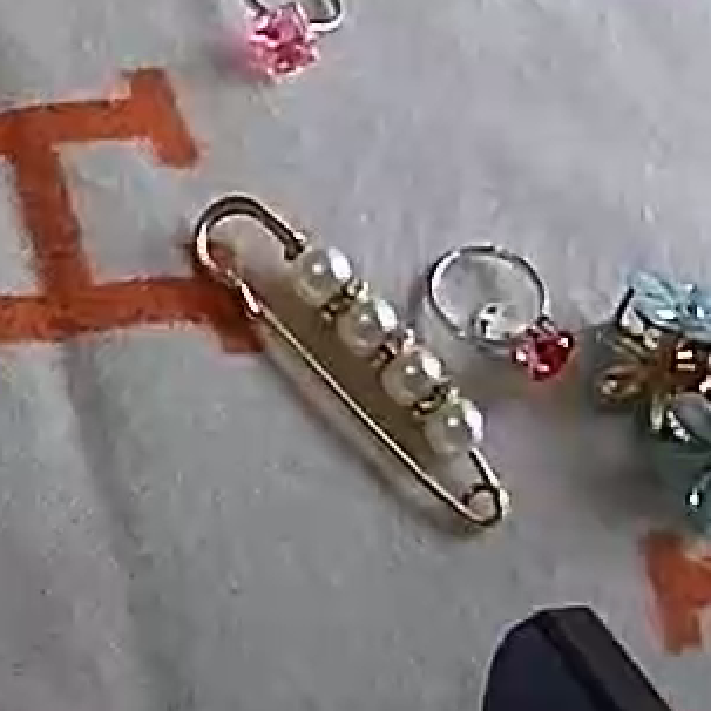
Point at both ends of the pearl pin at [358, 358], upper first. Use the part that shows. [207, 205] and [506, 514]
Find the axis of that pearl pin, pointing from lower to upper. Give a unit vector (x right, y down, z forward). (-0.70, -0.71, 0.10)
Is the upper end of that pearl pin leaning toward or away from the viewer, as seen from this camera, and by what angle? away from the viewer by 6 degrees
